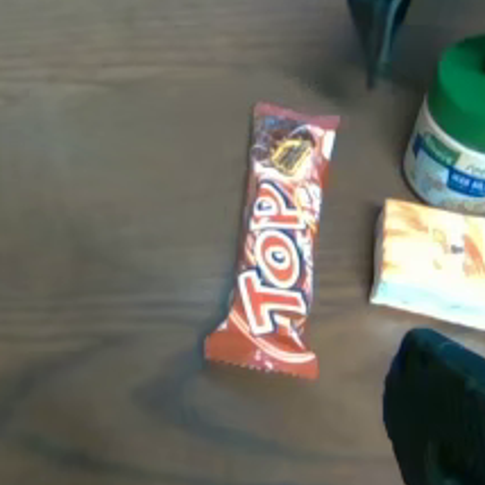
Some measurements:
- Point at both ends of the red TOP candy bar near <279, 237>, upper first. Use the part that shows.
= <298, 108> and <258, 370>
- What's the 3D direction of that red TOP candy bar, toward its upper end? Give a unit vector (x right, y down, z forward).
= x=0.17, y=-0.85, z=0.50
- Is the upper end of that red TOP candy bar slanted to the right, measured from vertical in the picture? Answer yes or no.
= Yes.
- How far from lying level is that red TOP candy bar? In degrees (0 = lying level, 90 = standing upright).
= 2°.
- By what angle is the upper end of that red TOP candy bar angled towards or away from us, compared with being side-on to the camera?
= Away by 32°.
